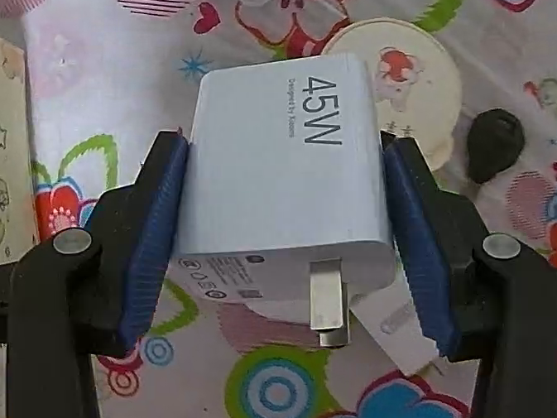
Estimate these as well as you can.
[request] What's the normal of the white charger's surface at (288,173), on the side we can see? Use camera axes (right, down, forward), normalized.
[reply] x=-0.18, y=-0.45, z=-0.88
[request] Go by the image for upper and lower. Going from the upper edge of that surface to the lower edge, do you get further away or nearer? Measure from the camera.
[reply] nearer
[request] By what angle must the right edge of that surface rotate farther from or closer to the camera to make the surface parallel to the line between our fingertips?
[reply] turn it 11 degrees farther from the camera
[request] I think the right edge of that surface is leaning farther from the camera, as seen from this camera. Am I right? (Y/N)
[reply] N
